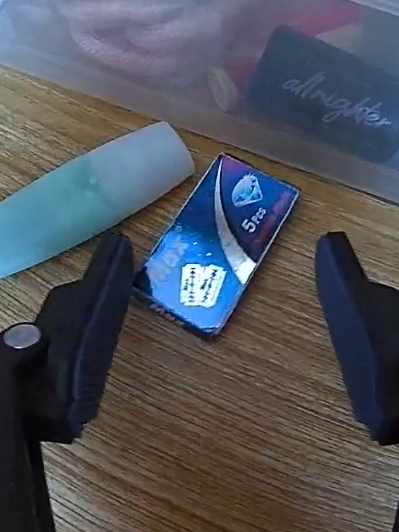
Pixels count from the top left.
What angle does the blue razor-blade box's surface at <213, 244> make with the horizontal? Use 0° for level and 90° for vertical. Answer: 5°.
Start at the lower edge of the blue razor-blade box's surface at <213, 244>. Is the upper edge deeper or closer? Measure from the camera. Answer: Deeper.
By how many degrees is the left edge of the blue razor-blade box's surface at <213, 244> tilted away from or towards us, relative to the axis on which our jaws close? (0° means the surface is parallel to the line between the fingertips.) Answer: Away by 1°.
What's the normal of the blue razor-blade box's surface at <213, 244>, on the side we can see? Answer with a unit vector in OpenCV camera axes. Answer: x=-0.06, y=-0.26, z=-0.96
